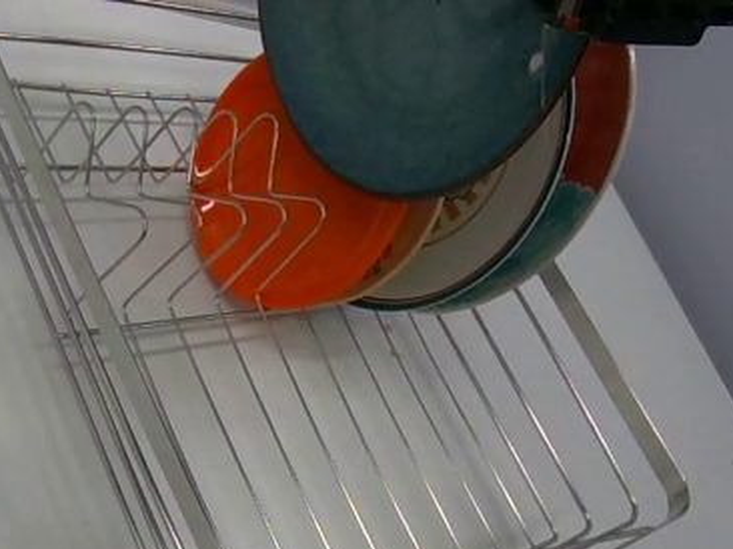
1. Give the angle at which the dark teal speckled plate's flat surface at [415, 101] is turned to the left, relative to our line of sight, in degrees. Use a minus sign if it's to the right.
31
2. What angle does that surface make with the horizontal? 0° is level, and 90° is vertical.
82 deg.
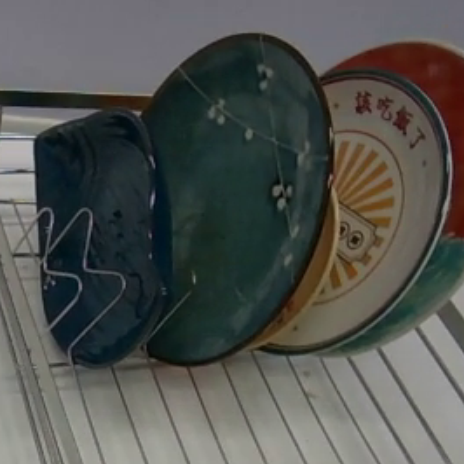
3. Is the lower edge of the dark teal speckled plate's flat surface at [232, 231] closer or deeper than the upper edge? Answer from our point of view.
Closer.
